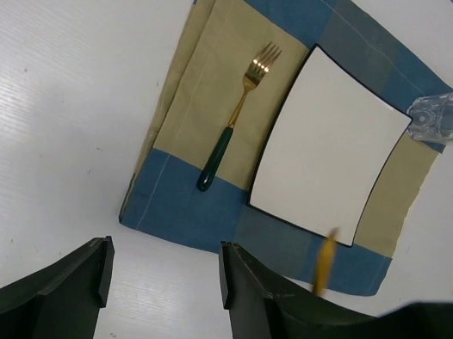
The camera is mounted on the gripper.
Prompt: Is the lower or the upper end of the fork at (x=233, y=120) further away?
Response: the upper end

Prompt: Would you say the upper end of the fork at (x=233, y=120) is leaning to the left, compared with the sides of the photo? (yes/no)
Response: no

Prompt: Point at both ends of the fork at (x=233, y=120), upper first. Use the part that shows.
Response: (x=270, y=41) and (x=200, y=190)

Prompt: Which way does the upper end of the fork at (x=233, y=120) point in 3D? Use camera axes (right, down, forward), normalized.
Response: x=0.42, y=-0.90, z=0.12

